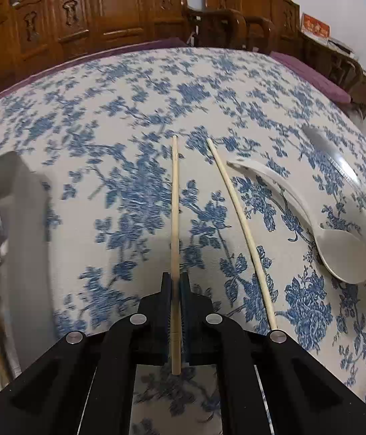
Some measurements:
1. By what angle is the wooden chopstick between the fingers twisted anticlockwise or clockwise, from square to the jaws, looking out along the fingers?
0 degrees
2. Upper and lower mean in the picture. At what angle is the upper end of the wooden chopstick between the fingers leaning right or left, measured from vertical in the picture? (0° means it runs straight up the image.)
0 degrees
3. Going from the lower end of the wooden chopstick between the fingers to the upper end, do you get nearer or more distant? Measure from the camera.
more distant
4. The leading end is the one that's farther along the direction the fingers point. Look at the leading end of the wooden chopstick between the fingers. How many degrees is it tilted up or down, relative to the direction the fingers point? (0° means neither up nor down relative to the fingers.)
up by 46 degrees
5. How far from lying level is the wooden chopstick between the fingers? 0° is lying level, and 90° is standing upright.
3 degrees
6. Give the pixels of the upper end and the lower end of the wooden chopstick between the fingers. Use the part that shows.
(175, 135) and (175, 375)
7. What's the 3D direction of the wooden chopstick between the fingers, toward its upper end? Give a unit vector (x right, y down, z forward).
x=-0.02, y=-0.85, z=0.52
